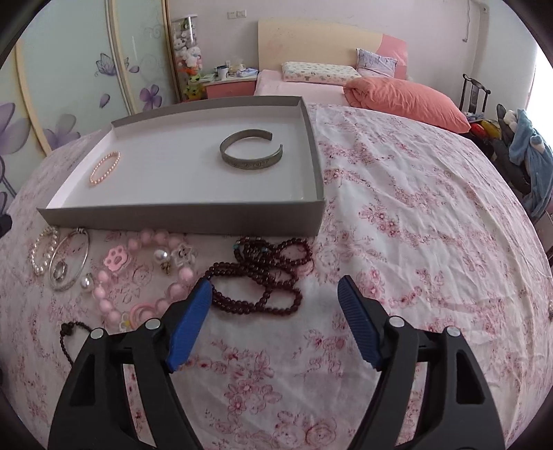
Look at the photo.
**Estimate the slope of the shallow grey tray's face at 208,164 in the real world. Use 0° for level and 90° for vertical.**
1°.

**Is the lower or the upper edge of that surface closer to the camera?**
The lower edge.

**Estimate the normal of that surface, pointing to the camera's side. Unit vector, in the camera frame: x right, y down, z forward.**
[-0.01, -0.60, -0.80]

